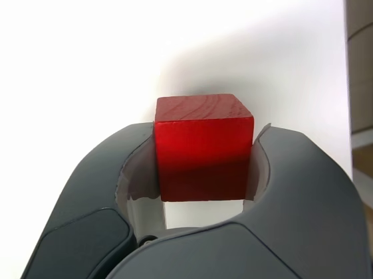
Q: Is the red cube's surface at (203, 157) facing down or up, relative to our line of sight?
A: Down.
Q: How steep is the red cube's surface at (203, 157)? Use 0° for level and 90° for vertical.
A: 7 deg.
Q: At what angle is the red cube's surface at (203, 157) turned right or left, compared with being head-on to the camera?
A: 5 deg right.
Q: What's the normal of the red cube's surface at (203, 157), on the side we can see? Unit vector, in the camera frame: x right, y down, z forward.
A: [0.02, 0.37, -0.93]
